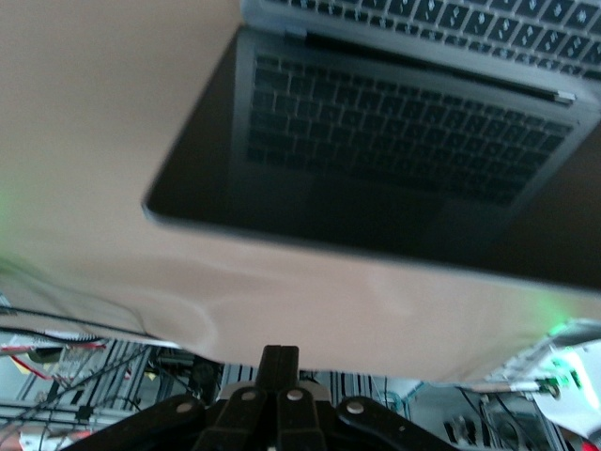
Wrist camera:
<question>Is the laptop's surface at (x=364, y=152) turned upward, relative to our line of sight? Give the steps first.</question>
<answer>Normal (right, down, forward): [0.19, -0.72, -0.67]
Result: Yes.</answer>
